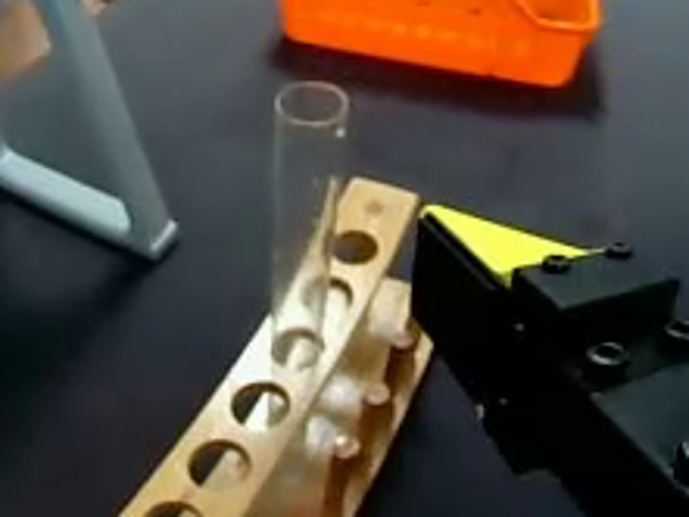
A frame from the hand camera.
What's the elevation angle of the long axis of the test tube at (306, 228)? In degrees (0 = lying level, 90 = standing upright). 90 degrees
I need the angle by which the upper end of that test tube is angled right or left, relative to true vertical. 0 degrees
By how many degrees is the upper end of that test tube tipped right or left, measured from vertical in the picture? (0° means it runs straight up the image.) 4 degrees right
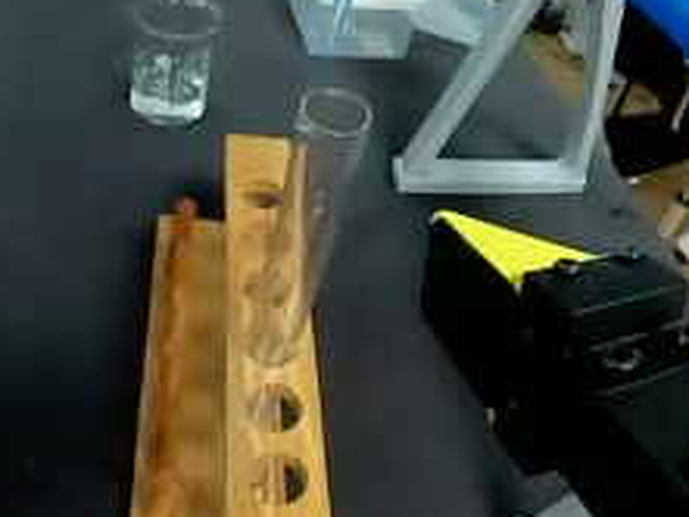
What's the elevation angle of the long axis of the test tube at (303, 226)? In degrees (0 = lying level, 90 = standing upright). 89 degrees
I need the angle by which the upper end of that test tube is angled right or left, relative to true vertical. 1 degree left
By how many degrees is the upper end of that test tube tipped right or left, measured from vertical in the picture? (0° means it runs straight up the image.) 16 degrees right
